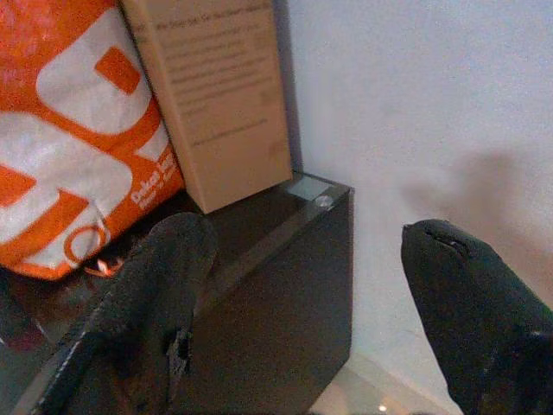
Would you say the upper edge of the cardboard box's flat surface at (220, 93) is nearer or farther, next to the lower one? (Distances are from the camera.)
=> Nearer
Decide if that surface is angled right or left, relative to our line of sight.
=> Right
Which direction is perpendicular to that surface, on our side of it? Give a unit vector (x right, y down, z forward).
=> [0.52, 0.43, -0.73]
